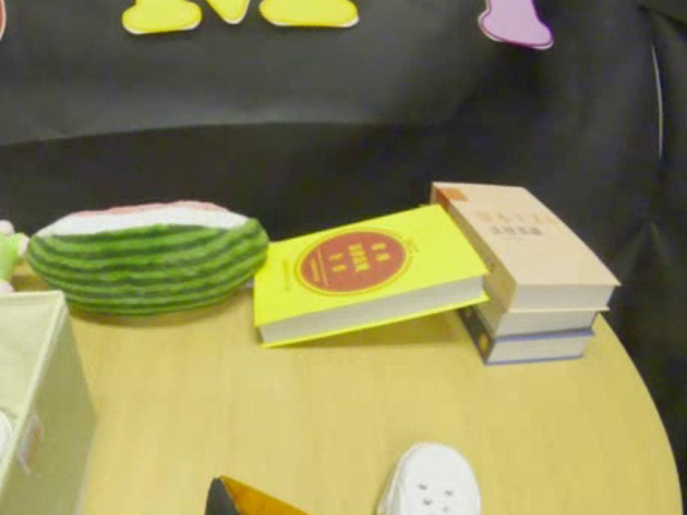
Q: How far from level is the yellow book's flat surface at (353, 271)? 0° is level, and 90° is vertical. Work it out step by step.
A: Normal (right, down, forward): (-0.19, -0.82, -0.55)
Up: (0.12, -0.85, -0.51)
Result: 18°
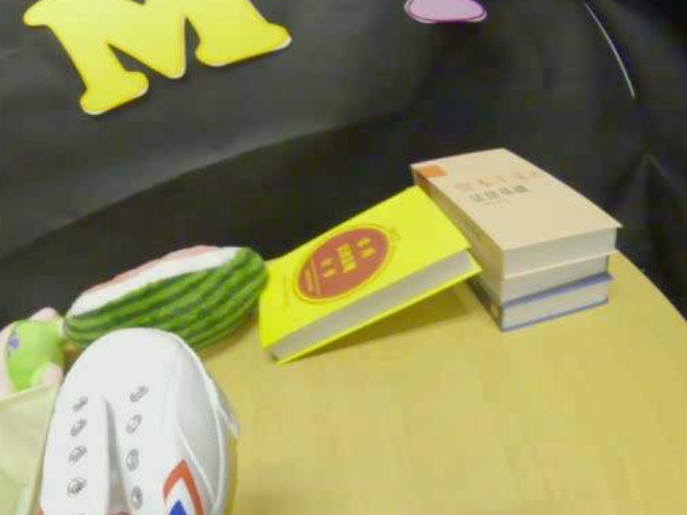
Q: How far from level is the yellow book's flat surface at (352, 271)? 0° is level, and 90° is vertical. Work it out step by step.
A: Normal (right, down, forward): (-0.49, -0.70, -0.52)
Up: (-0.20, -0.82, -0.54)
Result: 18°
